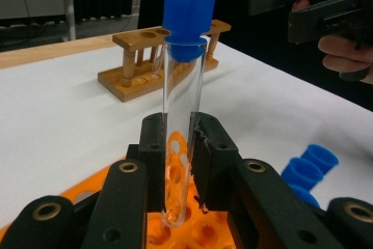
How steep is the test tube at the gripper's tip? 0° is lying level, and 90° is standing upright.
76 degrees
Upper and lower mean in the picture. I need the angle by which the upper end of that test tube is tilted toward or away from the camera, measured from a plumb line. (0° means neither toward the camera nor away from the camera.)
Away by 8 degrees
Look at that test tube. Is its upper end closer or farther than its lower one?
Closer
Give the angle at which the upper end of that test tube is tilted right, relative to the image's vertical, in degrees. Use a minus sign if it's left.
4
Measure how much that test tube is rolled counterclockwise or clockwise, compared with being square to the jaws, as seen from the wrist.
Clockwise by 1 degree
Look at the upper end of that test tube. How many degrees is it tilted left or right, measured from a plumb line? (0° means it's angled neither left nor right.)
Left by 12 degrees
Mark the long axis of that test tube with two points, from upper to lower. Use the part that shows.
column 186, row 38 and column 172, row 227
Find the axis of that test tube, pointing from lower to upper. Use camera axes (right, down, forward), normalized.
[0.07, -0.86, -0.50]
